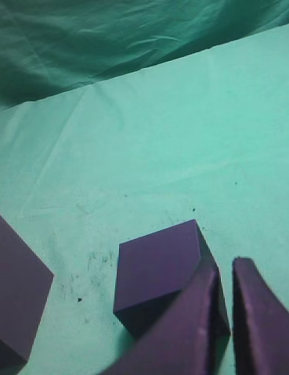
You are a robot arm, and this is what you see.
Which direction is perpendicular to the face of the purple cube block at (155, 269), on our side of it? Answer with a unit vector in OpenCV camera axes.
[-0.42, -0.73, -0.54]
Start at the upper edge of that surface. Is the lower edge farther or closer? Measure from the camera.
Closer
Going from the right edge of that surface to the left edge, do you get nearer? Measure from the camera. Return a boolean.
False
